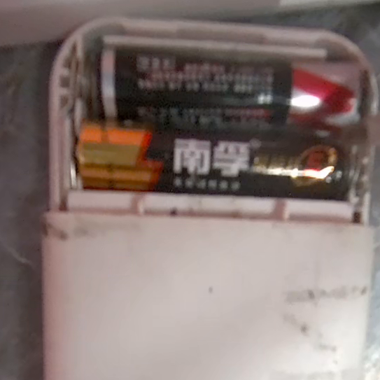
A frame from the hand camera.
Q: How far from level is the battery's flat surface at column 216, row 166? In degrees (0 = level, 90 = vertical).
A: 4°.
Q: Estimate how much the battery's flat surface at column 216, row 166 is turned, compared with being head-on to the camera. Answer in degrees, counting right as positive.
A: 5
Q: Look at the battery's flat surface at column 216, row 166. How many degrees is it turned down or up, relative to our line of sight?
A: Up by 14°.
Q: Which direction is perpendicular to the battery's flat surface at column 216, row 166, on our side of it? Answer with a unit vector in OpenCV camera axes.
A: [0.04, -0.19, -0.98]
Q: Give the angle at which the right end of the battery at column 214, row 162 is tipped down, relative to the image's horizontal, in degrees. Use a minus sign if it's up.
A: 4
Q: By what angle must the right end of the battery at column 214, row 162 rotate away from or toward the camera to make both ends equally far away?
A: Turn it toward the camera by 4°.
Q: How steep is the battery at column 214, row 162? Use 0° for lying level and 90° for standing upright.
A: 1°.
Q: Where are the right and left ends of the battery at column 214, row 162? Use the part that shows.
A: column 354, row 172 and column 75, row 153
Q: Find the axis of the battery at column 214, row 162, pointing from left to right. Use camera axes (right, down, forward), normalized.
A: [1.00, 0.06, 0.03]
